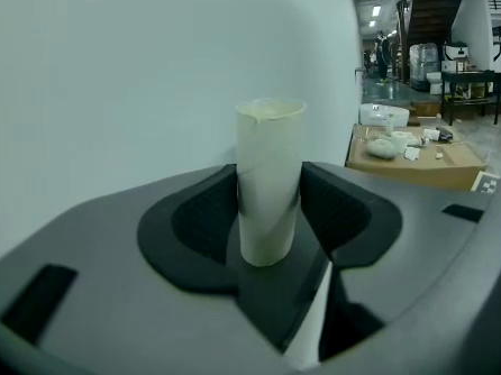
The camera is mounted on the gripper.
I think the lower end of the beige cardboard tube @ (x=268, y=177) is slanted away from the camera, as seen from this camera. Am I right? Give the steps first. Ends: lower (x=264, y=267); upper (x=270, y=98)
Axis, upper to lower (right, down, forward): [0.01, 0.77, 0.64]
Result: Yes.
